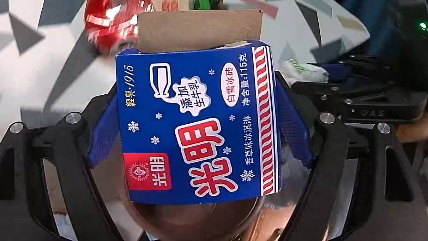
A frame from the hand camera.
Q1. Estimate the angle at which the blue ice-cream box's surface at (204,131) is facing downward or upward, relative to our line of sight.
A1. 11° down

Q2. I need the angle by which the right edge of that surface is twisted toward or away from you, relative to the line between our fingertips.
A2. 2° away

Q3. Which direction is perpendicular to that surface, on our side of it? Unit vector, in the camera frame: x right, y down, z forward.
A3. (0.12, 0.14, -0.98)

